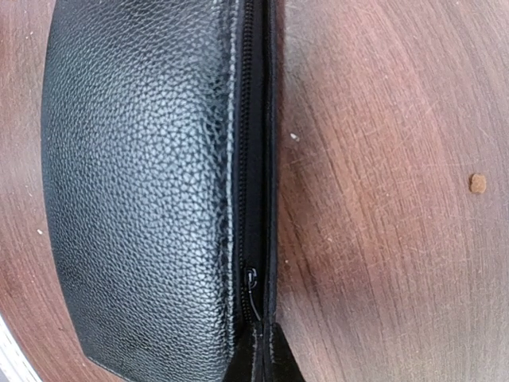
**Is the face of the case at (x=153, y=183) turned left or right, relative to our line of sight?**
left

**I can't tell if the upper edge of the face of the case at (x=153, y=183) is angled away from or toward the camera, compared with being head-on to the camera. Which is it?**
toward

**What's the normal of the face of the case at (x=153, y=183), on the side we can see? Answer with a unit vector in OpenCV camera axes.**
(-0.25, 0.15, -0.96)

